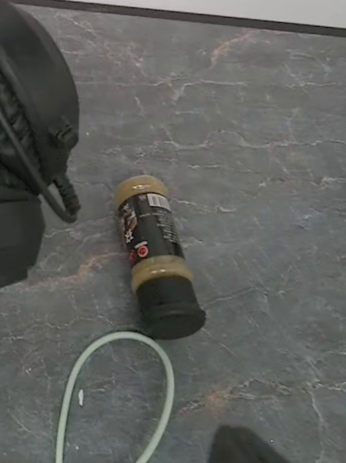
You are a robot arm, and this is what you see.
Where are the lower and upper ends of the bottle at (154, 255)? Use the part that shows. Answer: (173, 339) and (136, 176)
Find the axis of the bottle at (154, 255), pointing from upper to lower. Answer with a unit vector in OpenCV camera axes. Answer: (0.20, 0.86, -0.47)
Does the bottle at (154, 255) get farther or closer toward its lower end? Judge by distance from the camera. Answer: closer
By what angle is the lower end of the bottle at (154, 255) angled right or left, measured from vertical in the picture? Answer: 13° right
